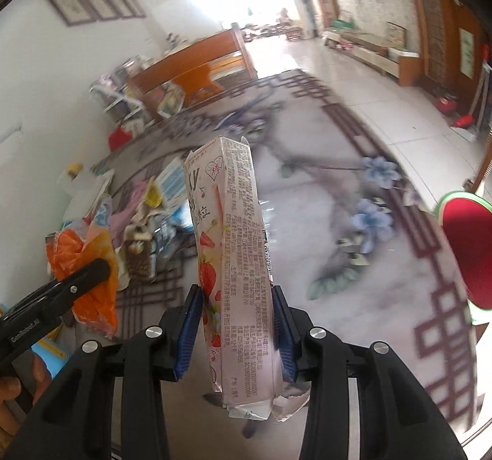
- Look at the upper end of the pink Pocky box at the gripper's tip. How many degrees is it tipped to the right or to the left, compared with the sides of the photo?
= left by 8°
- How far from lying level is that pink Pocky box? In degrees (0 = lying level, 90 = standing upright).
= 14°
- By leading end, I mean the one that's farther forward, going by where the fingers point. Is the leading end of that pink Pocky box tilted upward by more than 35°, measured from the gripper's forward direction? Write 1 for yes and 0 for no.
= 1
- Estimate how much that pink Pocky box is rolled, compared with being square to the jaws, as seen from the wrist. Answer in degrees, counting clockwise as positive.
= -9
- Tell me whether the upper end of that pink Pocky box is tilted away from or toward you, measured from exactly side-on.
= away
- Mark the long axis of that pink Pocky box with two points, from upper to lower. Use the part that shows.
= column 215, row 137 and column 253, row 421
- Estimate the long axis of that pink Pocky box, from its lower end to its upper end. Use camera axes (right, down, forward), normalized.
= x=-0.15, y=-0.93, z=0.33
